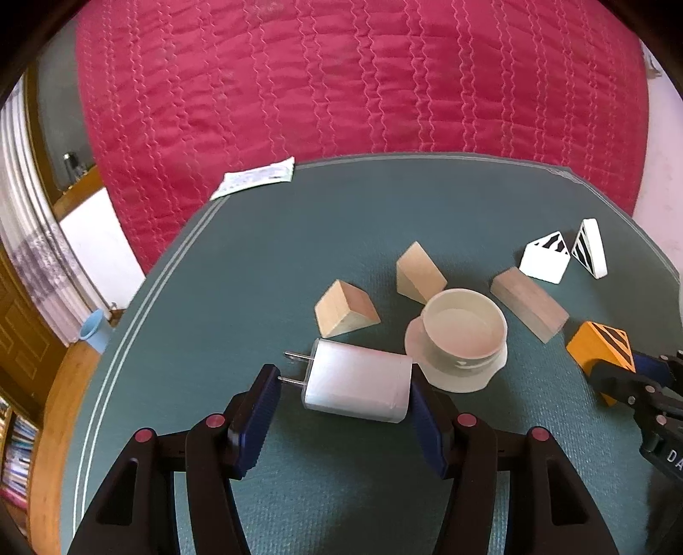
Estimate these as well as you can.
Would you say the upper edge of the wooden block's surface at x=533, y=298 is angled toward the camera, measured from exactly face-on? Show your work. Normal (right, down, forward): [-0.14, -0.73, -0.67]
Result: No
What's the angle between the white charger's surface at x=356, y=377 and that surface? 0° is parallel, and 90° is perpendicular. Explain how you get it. Normal (right, down, forward): [0.04, -0.63, -0.78]
Other normal: [-0.14, -0.73, -0.67]
Result: 14°
